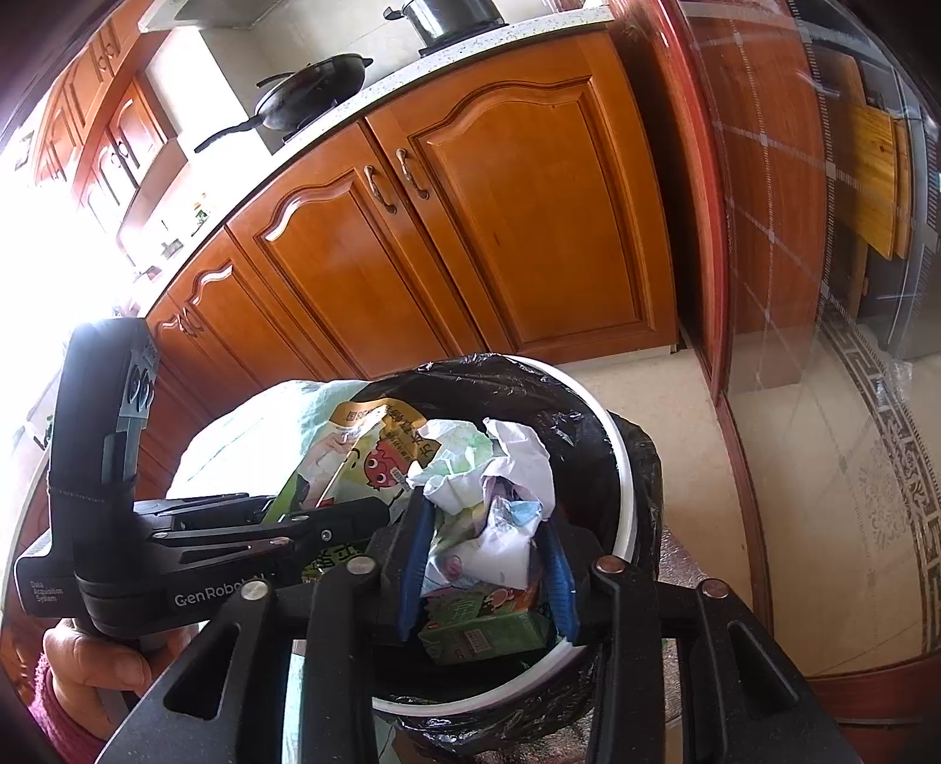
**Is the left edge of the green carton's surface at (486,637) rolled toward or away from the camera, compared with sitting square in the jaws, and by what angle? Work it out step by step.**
Normal (right, down, forward): x=-0.18, y=0.16, z=-0.97
Line between the fingertips: x=1.00, y=0.00, z=-0.02
Result: 9° away

